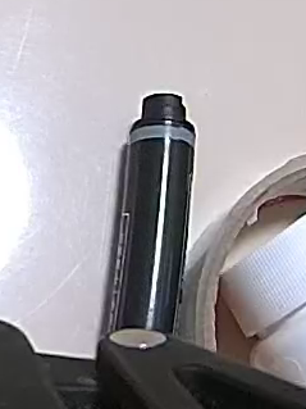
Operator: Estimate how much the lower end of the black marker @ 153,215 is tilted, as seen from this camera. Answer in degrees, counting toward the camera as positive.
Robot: 17
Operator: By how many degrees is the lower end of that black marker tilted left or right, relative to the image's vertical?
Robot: 7 deg left.
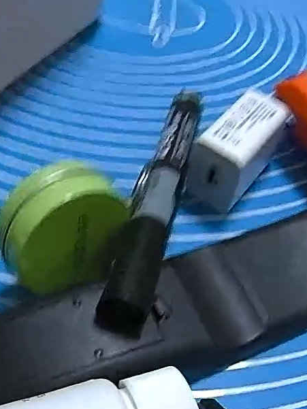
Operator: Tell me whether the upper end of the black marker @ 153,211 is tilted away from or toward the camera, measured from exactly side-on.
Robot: Away from the camera.
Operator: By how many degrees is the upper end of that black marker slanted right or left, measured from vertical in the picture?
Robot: 18 deg right.
